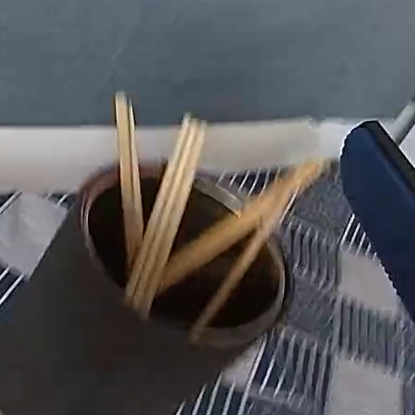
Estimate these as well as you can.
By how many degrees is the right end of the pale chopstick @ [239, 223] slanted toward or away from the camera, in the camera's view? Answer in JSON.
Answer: {"direction": "toward", "degrees": 7}
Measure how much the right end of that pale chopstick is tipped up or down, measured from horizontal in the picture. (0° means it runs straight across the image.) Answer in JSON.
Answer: {"direction": "up", "degrees": 36}
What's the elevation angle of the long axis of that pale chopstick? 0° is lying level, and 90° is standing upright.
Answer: 57°
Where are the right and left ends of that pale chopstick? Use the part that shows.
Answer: [322, 158] and [152, 283]
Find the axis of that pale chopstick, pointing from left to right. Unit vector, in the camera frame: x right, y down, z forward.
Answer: [0.79, -0.59, -0.14]
